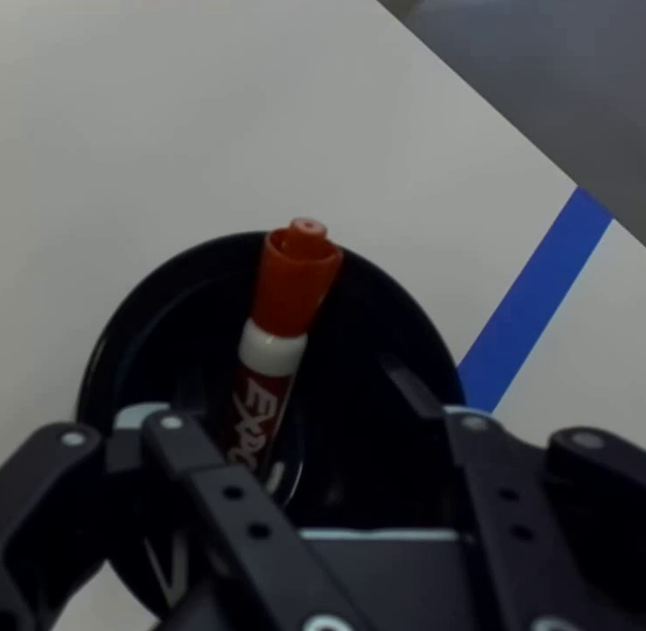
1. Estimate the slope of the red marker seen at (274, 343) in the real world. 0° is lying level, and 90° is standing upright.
45 degrees
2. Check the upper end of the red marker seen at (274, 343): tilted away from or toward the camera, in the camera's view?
toward
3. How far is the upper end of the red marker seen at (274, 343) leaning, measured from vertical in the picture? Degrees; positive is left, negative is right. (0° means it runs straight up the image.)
-15
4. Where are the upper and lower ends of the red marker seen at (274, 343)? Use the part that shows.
(307, 218) and (241, 468)
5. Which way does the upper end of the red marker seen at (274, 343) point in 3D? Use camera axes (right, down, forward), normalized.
[0.25, -0.85, -0.46]
